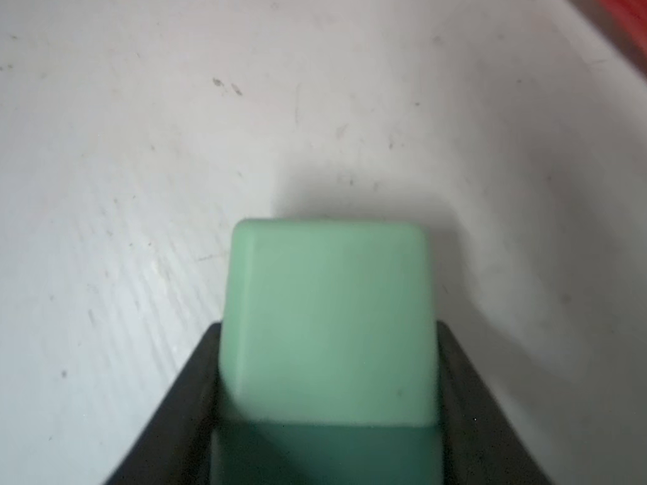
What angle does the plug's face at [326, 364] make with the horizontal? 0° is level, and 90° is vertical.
7 degrees.

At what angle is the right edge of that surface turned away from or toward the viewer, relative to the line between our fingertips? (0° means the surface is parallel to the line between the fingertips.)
0 degrees.

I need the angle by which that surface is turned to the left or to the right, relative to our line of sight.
Right by 1 degree.

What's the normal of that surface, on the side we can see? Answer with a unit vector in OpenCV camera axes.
[0.00, -0.09, -1.00]

